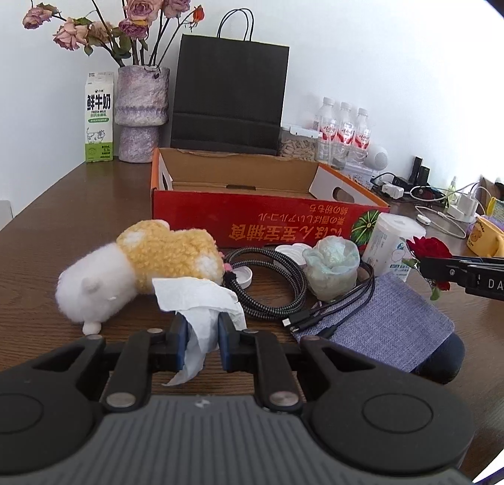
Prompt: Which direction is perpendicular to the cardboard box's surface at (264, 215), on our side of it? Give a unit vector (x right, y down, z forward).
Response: x=0.27, y=0.54, z=-0.80

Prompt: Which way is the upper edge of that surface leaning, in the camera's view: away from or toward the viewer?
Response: Toward

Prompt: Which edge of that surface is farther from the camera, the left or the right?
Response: Right

